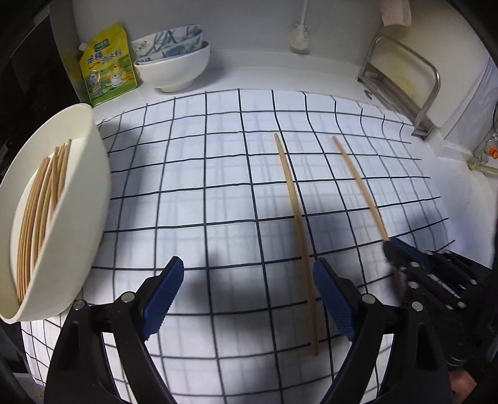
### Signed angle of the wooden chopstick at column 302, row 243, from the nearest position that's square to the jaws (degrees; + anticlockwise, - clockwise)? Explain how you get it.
Ends: upper column 276, row 133; lower column 316, row 355
Axis, lower to upper (right, down, forward): [-0.09, -0.88, 0.46]
Fingers: [-0.01, -0.23, 0.97]
Result: 7

